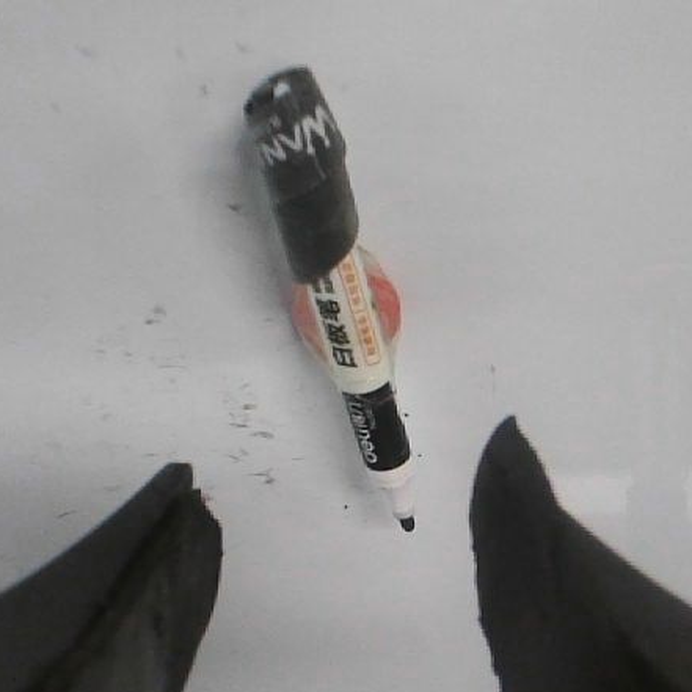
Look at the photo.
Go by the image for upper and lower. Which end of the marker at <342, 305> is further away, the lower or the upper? lower
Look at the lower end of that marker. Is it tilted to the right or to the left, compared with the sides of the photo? right
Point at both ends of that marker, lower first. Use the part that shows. <406, 530> and <276, 72>
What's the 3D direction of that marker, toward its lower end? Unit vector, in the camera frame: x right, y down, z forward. (0.24, 0.82, 0.53)
